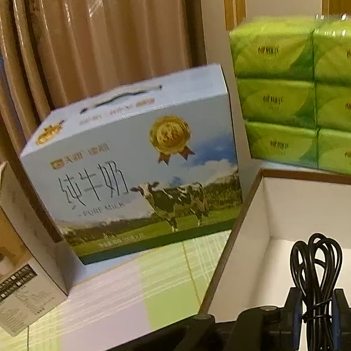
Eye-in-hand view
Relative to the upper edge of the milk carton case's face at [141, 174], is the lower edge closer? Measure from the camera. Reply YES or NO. NO
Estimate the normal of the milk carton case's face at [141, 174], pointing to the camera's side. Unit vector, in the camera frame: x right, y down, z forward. [-0.01, 0.55, -0.84]
